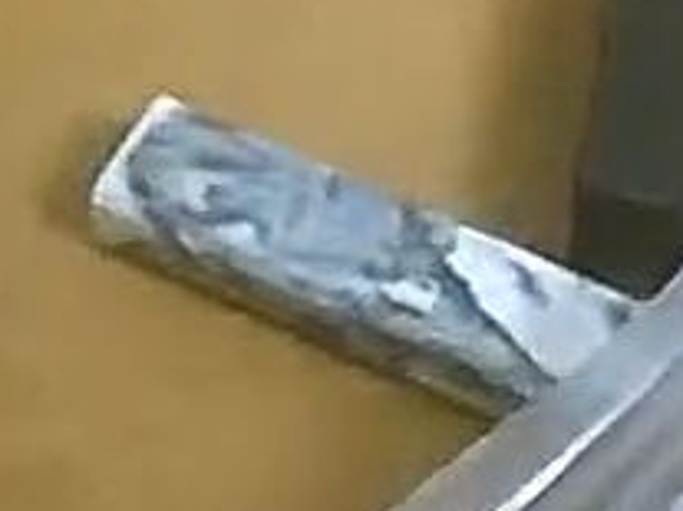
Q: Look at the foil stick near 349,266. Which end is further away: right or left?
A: left
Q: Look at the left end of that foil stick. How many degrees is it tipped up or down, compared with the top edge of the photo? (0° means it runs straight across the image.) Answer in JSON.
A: {"direction": "up", "degrees": 24}
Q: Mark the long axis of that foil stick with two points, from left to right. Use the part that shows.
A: 96,154 and 601,381
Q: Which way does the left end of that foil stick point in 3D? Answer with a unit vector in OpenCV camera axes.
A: x=-0.88, y=-0.39, z=0.27
